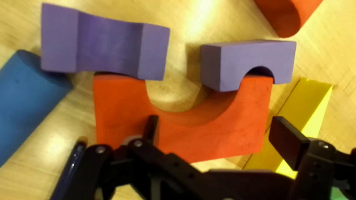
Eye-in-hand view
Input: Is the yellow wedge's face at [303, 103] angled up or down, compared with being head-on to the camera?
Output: up
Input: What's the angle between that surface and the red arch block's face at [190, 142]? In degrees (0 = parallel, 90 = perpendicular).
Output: 84°
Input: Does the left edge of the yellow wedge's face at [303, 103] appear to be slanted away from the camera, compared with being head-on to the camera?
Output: yes
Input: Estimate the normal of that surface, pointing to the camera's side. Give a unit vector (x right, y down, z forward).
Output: (-0.81, -0.50, -0.30)
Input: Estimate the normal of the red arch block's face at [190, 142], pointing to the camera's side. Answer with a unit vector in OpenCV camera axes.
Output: (0.30, 0.27, -0.91)
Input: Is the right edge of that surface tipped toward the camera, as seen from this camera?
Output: no
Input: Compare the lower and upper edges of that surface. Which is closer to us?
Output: the upper edge
